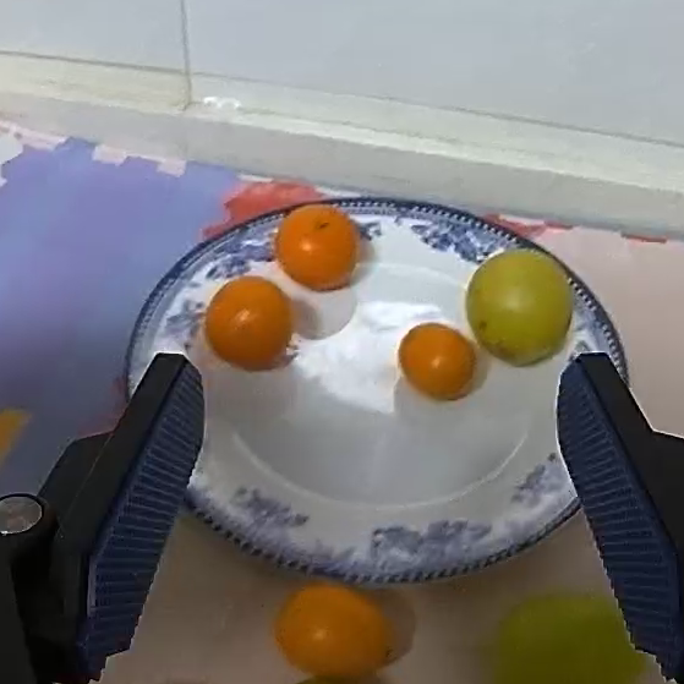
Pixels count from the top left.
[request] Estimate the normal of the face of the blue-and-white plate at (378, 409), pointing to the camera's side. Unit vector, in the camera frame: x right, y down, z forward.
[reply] [0.00, -0.67, -0.74]
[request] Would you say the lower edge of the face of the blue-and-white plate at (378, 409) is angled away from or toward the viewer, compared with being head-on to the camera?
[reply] toward
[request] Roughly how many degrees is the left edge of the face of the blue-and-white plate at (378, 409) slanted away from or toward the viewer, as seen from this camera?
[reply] toward by 2 deg
